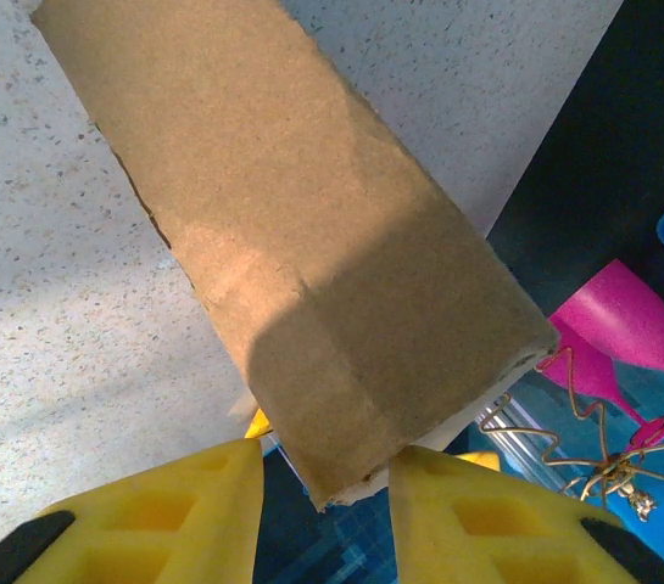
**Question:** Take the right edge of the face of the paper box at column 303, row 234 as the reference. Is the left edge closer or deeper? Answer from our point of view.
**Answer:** deeper

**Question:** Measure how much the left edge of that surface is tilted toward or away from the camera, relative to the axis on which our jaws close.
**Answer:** 17° away from the camera

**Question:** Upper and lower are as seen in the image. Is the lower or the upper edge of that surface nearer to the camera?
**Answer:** the lower edge

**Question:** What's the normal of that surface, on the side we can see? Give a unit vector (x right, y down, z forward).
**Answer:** [-0.29, -0.08, -0.95]

